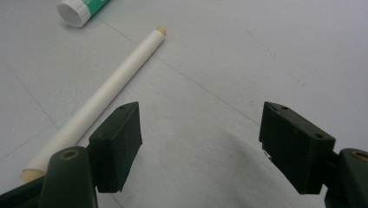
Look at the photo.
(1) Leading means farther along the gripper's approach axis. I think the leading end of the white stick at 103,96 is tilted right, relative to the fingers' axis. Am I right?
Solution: yes
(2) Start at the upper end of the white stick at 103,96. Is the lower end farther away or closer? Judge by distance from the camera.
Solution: closer
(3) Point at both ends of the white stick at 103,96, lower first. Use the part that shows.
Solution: 24,181 and 165,30
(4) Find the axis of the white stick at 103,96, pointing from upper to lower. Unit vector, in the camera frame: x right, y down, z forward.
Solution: [-0.45, 0.73, -0.51]
